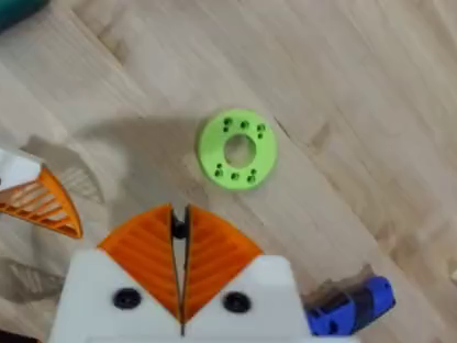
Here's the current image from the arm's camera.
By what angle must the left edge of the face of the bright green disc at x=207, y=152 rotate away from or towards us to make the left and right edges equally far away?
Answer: Turn it 13 deg away from us
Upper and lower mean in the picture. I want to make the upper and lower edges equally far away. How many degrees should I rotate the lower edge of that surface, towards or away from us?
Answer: Turn it 3 deg towards us
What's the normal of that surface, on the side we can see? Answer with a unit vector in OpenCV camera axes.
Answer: x=0.27, y=0.10, z=-0.96
